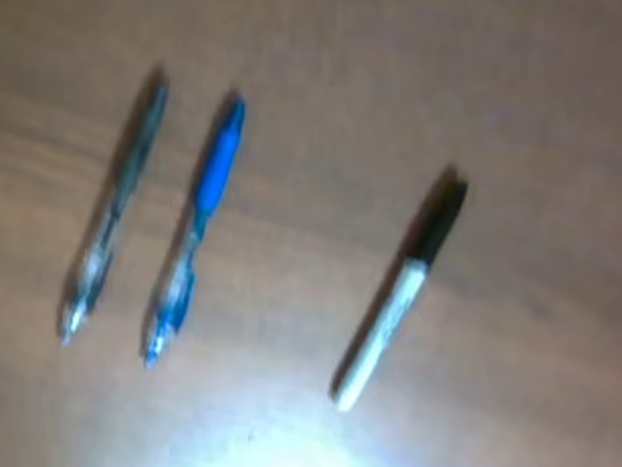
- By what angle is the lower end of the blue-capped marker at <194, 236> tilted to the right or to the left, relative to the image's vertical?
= To the left by 19°
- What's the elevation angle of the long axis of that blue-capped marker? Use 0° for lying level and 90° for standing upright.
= 4°
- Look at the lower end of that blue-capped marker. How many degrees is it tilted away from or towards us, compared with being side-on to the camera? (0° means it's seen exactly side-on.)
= Away from us by 8°
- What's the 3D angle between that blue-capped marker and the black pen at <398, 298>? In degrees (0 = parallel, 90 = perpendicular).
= 8°
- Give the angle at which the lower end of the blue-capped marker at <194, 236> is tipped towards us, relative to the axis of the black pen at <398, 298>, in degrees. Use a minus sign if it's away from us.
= -5
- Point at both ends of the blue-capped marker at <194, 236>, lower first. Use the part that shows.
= <149, 367> and <242, 97>
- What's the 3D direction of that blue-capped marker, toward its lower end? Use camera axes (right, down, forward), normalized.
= [-0.34, 0.94, 0.07]
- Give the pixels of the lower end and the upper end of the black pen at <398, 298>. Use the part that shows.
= <337, 408> and <464, 179>
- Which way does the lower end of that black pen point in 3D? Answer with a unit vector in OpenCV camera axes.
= [-0.43, 0.90, -0.03]
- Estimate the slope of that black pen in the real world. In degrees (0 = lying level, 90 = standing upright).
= 1°
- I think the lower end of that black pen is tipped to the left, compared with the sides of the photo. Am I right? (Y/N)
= Y
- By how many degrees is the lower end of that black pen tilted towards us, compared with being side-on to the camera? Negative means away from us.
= 0
